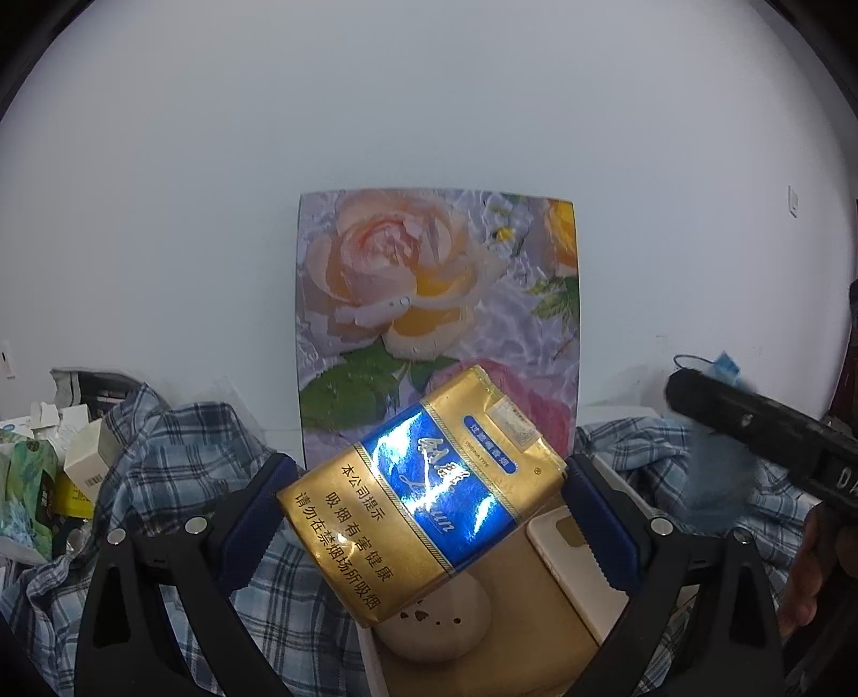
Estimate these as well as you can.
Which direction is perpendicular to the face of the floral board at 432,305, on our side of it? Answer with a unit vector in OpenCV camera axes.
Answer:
(0.09, 0.05, -1.00)
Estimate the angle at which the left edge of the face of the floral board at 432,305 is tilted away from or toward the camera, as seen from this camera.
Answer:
toward by 6 deg
